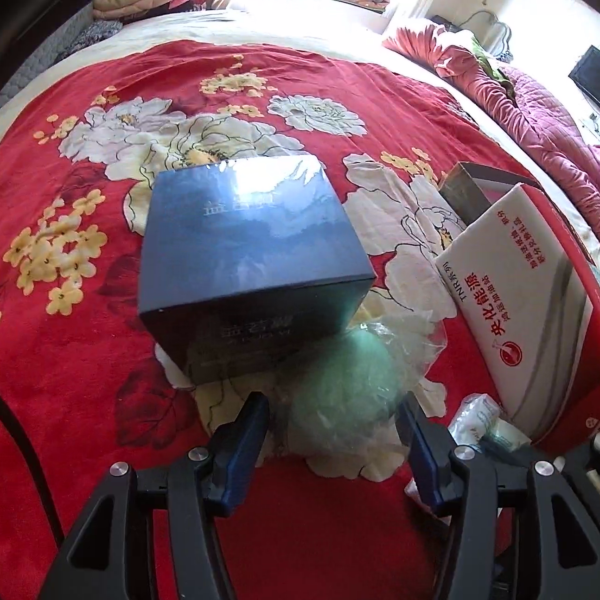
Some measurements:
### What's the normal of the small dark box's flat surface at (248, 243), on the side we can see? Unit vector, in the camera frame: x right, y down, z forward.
[0.12, -0.49, -0.86]

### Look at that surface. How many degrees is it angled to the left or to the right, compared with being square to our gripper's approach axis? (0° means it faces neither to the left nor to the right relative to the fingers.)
to the right by 16°

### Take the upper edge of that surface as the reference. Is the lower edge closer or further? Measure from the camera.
closer

